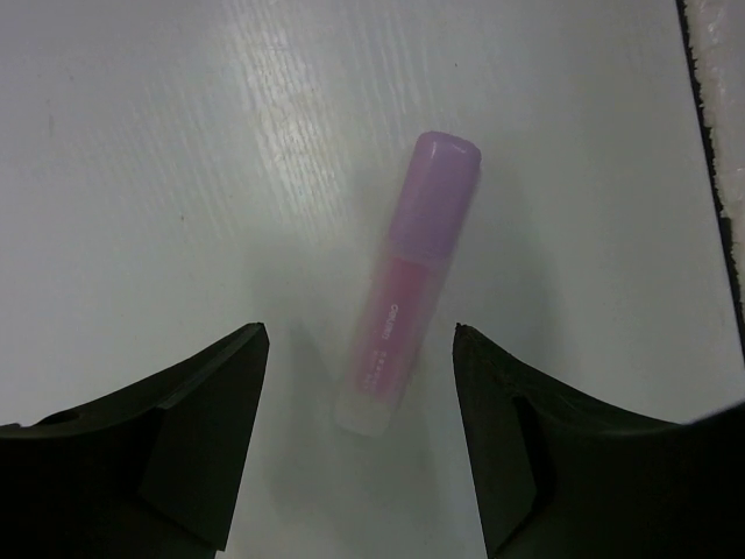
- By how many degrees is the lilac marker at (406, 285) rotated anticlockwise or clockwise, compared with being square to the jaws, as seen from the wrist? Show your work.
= Ends: upper (455, 136); lower (358, 432)
Axis, lower to upper (right, down, forward): (0.29, -0.94, -0.19)
Fingers: (0.00, -0.76, 0.65)
Result: Clockwise by 22°
